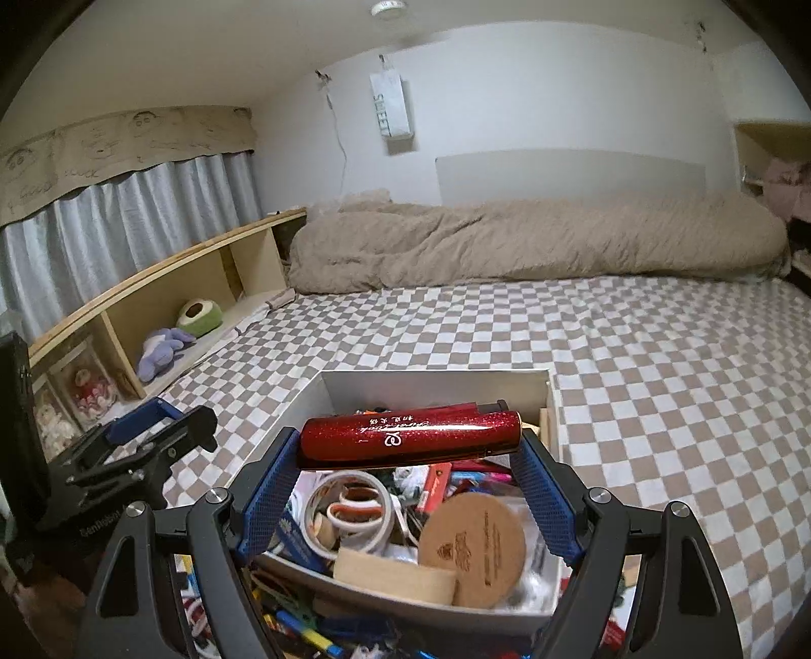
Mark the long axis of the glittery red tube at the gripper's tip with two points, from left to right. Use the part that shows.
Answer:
x=295, y=447 and x=521, y=425
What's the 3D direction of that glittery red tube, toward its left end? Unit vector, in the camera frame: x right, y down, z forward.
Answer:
x=-0.99, y=0.12, z=0.06
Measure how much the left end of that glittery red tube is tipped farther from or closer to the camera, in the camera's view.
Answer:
6° farther from the camera
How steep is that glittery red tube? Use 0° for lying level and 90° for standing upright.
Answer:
4°
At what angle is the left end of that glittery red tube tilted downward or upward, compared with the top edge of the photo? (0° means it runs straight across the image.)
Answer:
5° downward
